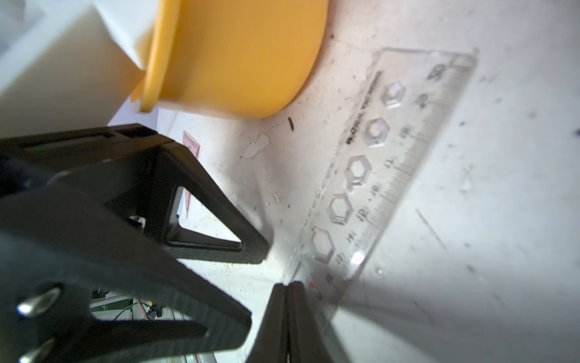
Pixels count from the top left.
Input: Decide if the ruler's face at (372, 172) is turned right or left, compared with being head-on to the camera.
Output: Left
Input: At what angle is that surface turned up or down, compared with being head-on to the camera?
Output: 4° up
